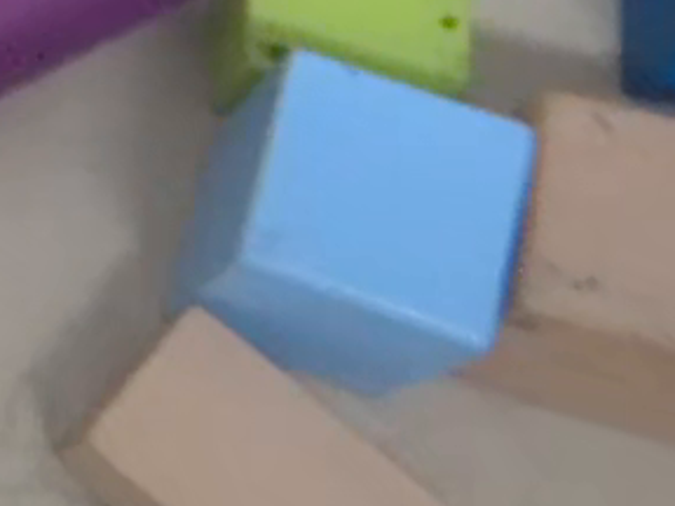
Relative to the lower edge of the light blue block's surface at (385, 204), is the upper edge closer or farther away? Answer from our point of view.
Farther away
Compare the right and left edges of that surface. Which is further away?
Right
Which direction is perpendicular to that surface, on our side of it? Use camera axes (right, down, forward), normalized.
[0.37, -0.29, -0.88]
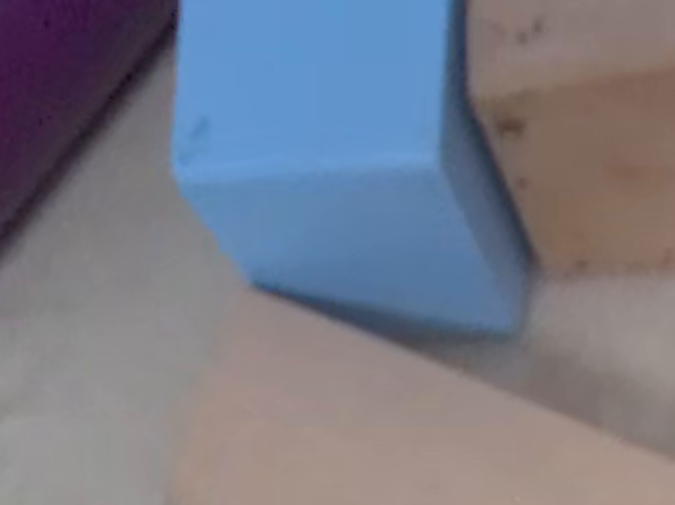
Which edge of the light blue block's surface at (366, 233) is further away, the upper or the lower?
Lower
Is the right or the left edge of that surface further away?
Left
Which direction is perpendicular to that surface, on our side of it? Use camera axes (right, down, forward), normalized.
[-0.15, 0.82, -0.56]
